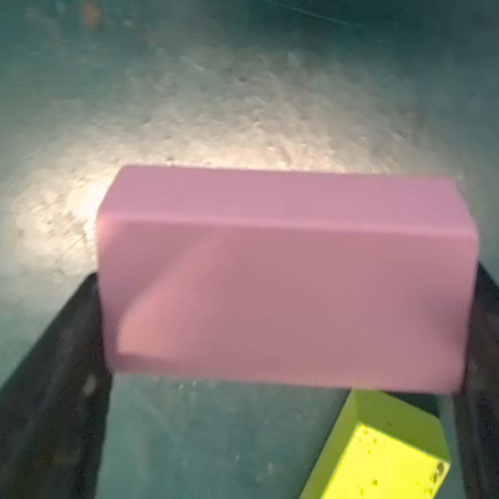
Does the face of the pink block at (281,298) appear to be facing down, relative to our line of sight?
Yes
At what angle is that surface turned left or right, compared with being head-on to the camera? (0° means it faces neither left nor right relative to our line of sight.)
0°
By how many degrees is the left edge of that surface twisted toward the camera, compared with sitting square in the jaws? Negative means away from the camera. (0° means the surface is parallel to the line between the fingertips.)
-2
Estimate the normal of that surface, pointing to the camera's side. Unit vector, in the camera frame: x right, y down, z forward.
x=-0.05, y=0.63, z=-0.78
